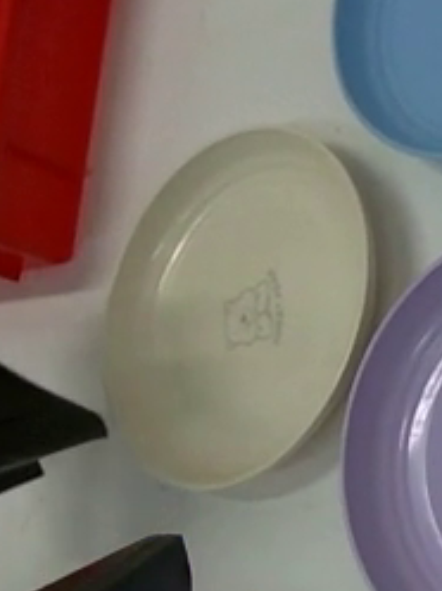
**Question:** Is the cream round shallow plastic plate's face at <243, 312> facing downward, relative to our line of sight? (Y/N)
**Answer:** N

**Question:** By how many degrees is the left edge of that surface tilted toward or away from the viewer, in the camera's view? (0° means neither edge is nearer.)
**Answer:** away from the viewer by 47°

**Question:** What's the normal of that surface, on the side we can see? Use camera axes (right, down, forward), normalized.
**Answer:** [-0.73, -0.26, -0.64]

